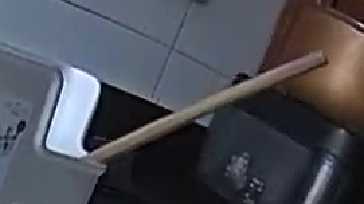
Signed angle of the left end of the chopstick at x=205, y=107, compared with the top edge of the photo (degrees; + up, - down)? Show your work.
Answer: Ends: left x=84, y=164; right x=325, y=56
Result: -24
